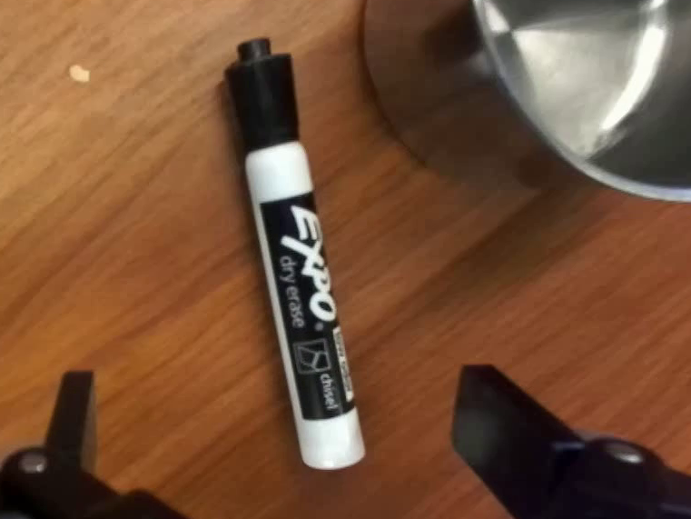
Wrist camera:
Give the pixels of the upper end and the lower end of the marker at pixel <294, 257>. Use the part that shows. <253, 40> and <335, 468>
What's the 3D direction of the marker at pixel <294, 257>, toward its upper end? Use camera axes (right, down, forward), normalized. (-0.18, -0.97, -0.14)
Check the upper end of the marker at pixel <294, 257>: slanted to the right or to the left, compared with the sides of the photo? To the left
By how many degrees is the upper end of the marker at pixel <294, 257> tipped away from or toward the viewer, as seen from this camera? Toward the viewer by 8 deg
